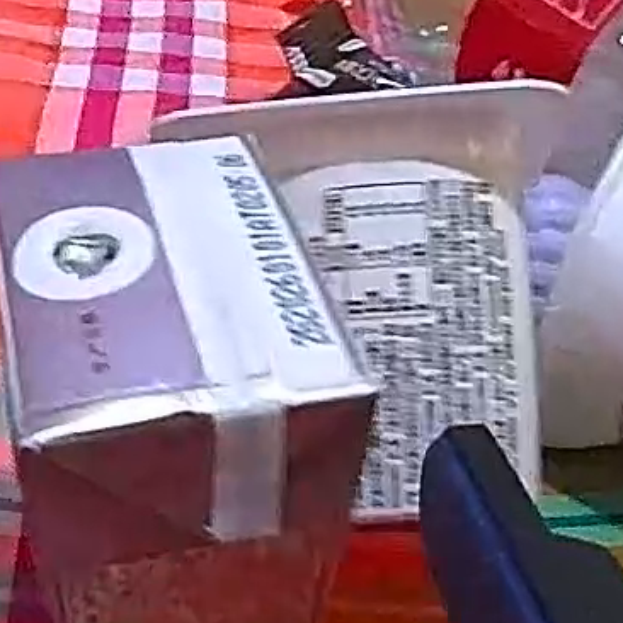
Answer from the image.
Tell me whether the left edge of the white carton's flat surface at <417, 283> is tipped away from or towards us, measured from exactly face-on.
Towards.
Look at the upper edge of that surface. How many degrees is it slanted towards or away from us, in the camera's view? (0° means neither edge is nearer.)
8° away.
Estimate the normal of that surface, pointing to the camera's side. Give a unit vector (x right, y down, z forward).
[0.08, -0.12, -0.99]
